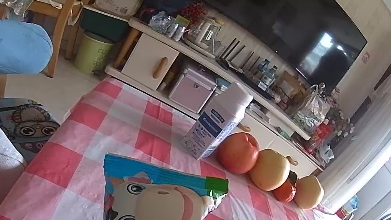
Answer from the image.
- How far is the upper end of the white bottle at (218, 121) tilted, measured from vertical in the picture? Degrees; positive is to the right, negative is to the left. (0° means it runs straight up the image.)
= 39
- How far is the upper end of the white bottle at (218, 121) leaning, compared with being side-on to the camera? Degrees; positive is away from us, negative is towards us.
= -15
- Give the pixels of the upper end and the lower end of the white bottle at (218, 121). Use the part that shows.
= (244, 88) and (190, 153)
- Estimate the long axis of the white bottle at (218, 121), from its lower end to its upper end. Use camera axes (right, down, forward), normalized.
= [0.58, -0.77, -0.27]
